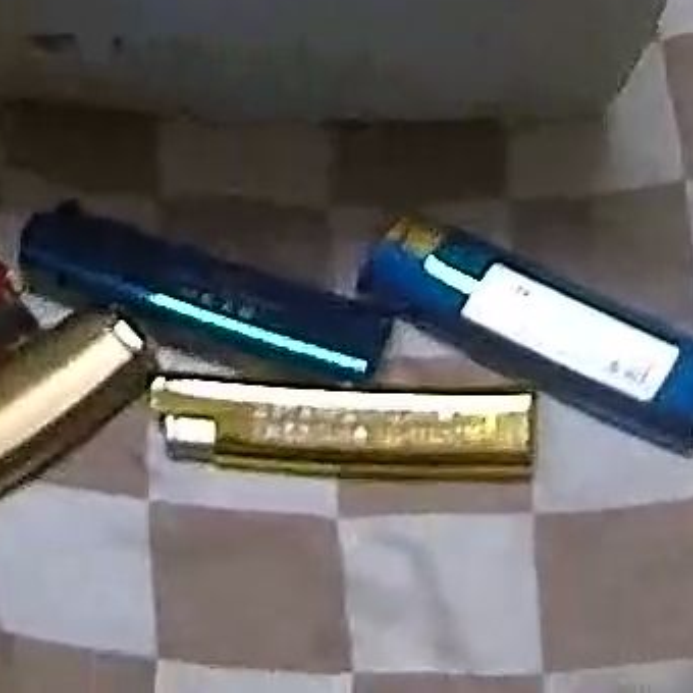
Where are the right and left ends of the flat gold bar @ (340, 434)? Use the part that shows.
(537, 436) and (145, 416)

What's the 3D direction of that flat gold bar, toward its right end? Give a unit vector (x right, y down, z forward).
x=1.00, y=0.05, z=-0.06

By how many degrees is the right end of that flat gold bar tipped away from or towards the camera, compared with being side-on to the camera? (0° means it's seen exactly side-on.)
4 degrees towards the camera

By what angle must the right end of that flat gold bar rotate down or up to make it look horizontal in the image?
Turn it 3 degrees up

